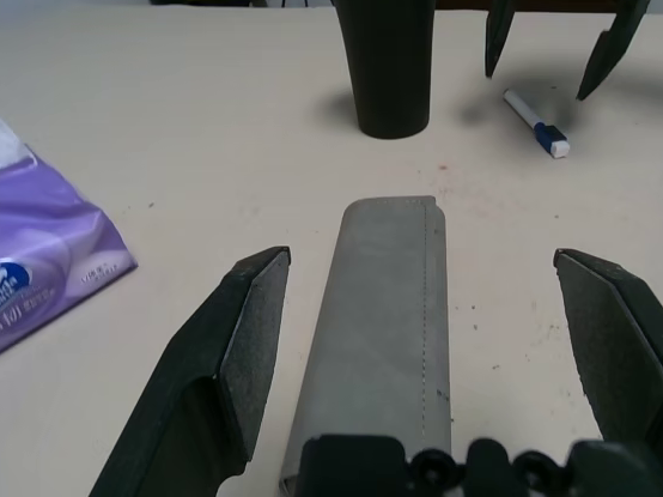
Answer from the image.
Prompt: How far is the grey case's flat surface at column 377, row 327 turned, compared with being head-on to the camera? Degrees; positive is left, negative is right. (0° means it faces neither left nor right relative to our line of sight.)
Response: 7

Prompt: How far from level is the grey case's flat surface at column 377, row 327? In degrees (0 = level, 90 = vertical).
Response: 1 deg

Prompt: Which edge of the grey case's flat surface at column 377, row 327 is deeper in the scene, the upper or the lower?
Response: upper

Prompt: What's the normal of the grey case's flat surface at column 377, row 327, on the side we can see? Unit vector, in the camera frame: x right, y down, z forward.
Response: [-0.16, -0.73, -0.66]

